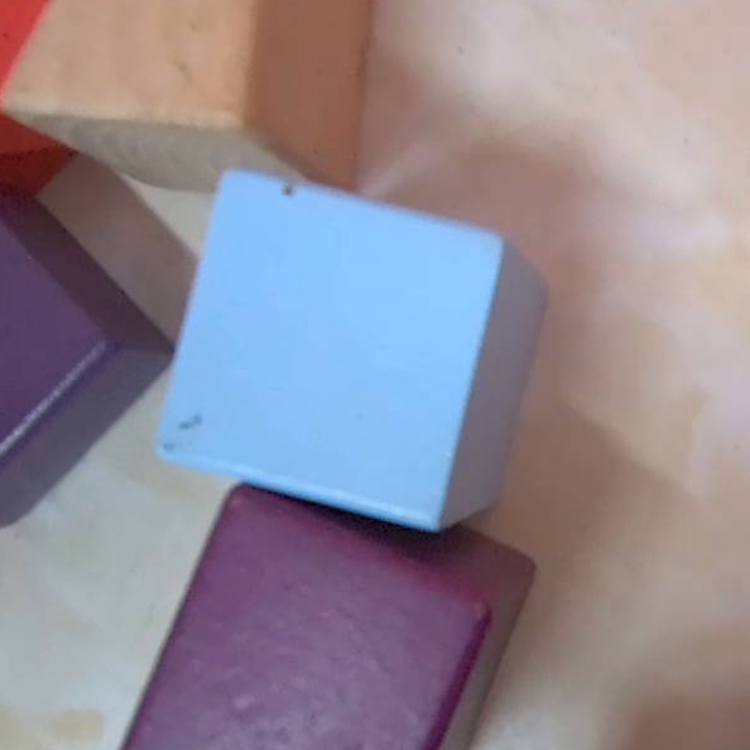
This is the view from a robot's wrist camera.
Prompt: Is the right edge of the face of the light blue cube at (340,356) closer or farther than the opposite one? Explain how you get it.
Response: Normal (right, down, forward): x=-0.33, y=-0.05, z=-0.94
Result: Closer.

